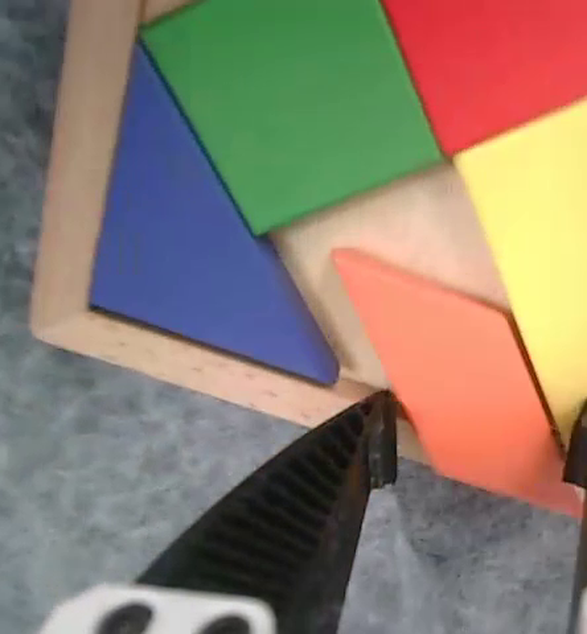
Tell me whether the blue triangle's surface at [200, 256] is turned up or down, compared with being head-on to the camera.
down
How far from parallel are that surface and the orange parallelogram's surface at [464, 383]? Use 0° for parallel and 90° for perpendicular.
2 degrees
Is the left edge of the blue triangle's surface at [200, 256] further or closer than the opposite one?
further
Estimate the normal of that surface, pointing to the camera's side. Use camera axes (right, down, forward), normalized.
(-0.23, 0.40, -0.89)
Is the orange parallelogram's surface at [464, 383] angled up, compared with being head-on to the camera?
no
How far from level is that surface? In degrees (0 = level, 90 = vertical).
2 degrees
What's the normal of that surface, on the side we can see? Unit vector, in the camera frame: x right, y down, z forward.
(-0.22, 0.43, -0.88)
